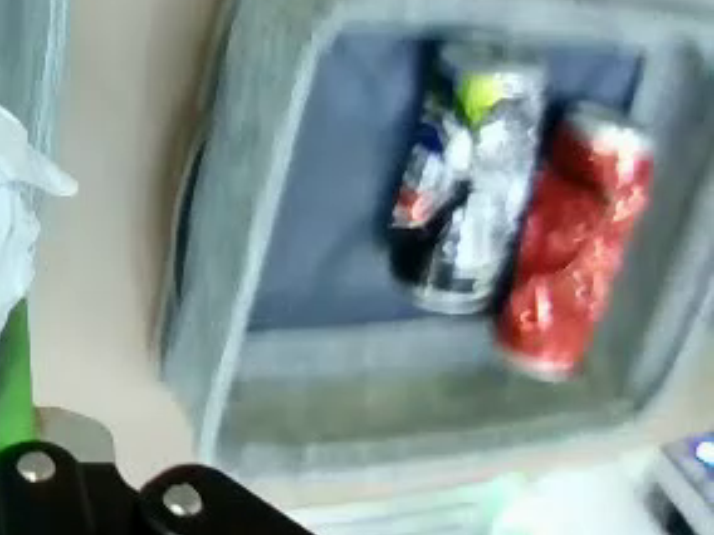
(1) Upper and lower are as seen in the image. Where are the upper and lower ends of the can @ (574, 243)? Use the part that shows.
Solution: (610, 110) and (529, 373)
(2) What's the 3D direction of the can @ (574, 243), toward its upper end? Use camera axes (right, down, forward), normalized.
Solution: x=0.24, y=-0.90, z=-0.36
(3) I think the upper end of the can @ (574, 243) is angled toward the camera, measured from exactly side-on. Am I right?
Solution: Yes.
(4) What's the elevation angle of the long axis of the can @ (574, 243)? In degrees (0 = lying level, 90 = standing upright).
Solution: 5°.
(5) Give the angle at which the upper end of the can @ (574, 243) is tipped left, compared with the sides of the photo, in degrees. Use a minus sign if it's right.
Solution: -17
